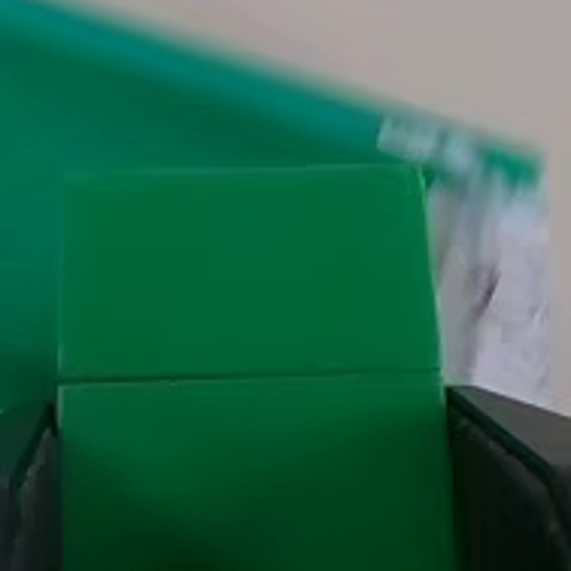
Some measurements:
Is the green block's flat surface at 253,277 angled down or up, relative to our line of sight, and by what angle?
up by 21 degrees
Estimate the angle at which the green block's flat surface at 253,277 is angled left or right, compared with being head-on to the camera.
right by 1 degree
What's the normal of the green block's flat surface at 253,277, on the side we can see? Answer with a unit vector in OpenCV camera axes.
(0.04, -0.35, -0.94)
